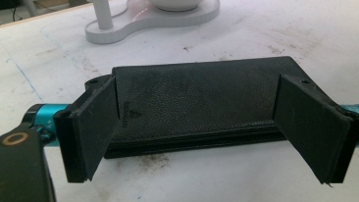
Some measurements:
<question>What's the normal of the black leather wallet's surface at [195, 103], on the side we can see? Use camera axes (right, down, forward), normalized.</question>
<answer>x=0.01, y=-0.72, z=-0.69</answer>
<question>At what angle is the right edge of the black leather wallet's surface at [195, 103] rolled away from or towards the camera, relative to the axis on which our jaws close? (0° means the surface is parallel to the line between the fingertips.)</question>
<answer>0°</answer>
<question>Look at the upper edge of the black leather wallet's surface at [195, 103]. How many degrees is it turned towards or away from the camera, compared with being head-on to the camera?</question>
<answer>46° away</answer>
